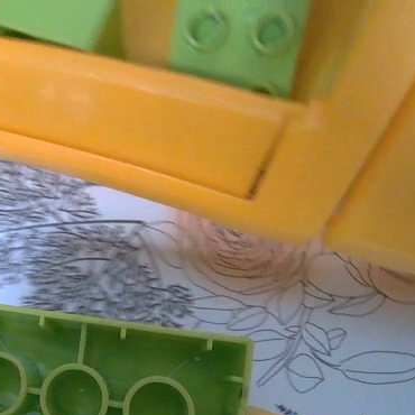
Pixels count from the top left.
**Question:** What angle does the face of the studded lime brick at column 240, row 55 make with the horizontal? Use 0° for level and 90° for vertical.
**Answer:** 22 degrees

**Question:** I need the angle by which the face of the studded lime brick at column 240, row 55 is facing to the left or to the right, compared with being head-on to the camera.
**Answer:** Right by 6 degrees

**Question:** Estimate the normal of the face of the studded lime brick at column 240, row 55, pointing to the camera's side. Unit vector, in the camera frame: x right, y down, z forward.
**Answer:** [0.05, 0.08, -1.00]

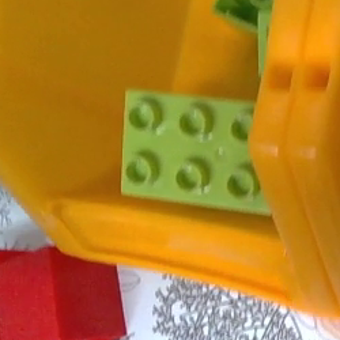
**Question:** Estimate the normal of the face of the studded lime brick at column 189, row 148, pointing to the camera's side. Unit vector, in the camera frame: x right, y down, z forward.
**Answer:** [-0.50, 0.01, -0.87]

